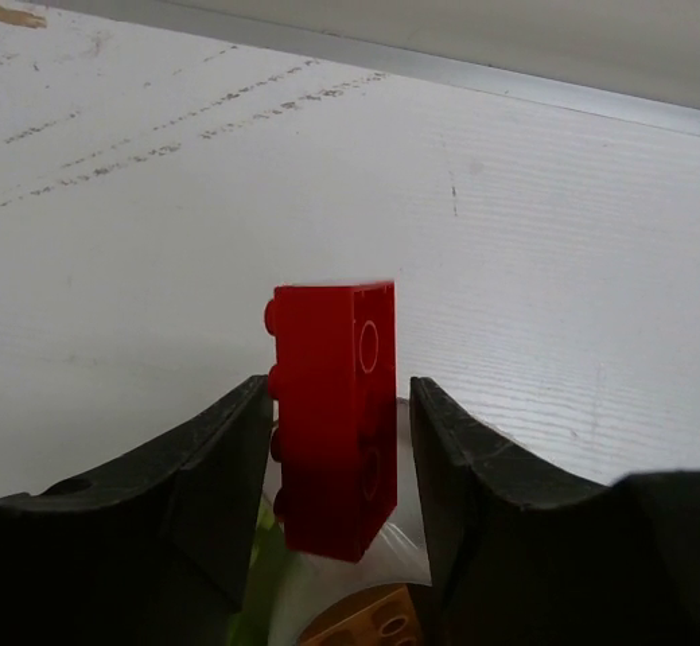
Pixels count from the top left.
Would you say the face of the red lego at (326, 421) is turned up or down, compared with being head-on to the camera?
down
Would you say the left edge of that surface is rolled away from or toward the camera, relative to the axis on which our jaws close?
away
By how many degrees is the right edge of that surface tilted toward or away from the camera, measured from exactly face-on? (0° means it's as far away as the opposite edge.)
toward by 23 degrees
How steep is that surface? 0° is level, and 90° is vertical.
31 degrees
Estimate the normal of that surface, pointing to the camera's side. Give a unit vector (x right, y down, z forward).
(-0.33, 0.11, -0.94)
